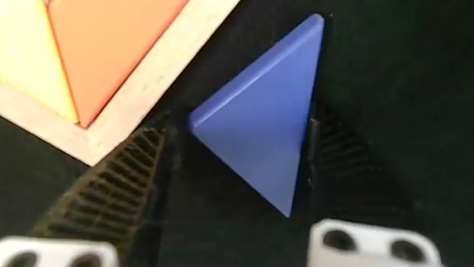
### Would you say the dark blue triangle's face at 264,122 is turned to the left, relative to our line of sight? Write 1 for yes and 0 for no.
0

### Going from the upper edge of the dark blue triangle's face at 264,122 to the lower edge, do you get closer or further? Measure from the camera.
further

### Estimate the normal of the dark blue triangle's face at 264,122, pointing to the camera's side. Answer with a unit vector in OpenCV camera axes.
(0.12, 0.57, -0.82)

